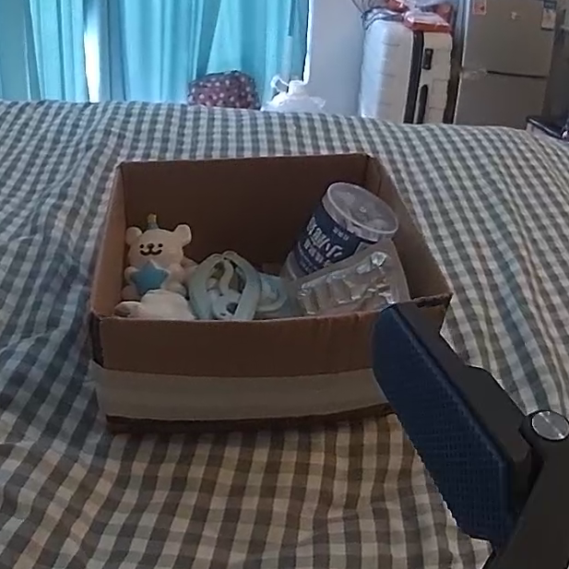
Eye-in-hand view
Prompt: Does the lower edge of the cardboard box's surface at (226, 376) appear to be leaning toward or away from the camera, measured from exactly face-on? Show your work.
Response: Normal (right, down, forward): x=0.14, y=0.65, z=-0.75
Result: away from the camera

